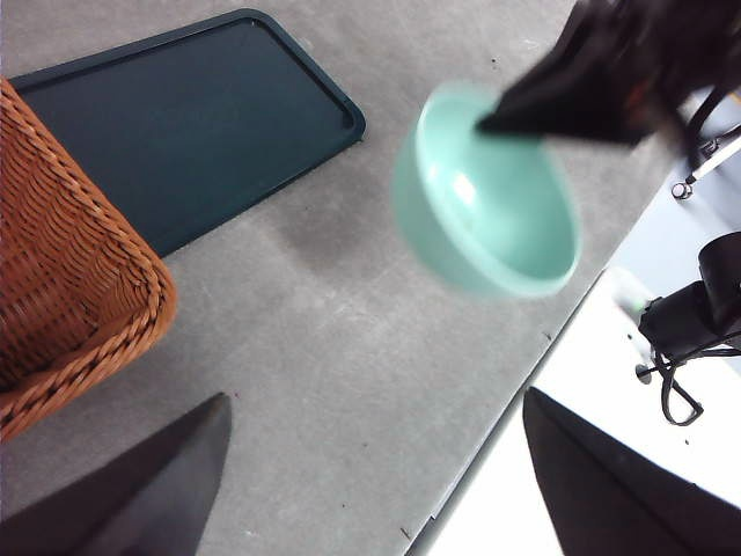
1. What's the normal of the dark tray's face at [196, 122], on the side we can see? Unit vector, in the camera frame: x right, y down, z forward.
[0.40, -0.45, -0.80]
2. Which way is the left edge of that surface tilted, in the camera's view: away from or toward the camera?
Toward.
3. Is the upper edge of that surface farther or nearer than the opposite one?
Farther.
